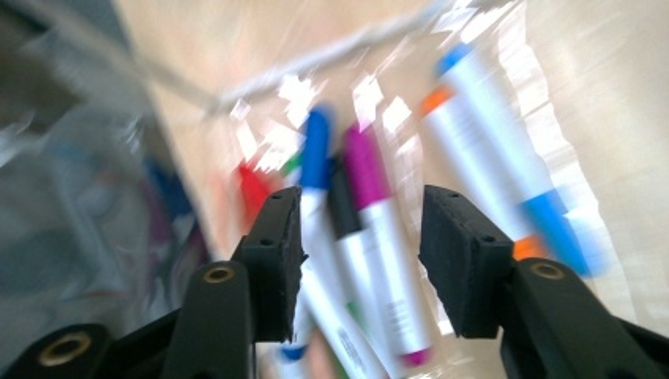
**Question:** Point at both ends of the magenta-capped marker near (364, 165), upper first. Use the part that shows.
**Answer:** (352, 124) and (375, 206)

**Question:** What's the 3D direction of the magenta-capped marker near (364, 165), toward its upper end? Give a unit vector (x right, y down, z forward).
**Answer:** (-0.25, -0.94, 0.22)

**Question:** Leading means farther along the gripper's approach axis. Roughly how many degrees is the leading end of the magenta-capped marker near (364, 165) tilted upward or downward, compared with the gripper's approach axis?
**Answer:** Up by 59°

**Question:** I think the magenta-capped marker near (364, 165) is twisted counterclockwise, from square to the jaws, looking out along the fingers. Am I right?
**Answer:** Yes

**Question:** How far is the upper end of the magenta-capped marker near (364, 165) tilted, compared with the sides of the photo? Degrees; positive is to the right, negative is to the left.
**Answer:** -16

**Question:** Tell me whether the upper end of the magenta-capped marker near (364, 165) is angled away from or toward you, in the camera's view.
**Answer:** Away

